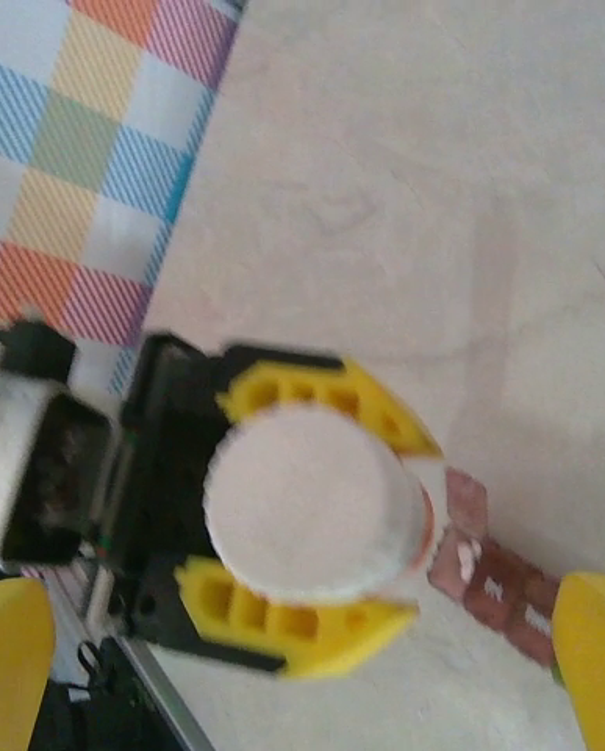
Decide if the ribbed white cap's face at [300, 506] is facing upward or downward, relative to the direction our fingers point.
Up
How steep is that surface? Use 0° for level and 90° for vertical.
35 deg
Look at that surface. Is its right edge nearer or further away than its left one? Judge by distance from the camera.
Nearer
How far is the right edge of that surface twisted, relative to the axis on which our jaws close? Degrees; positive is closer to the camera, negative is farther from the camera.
12
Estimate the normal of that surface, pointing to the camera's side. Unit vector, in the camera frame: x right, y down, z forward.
(-0.20, -0.27, -0.94)
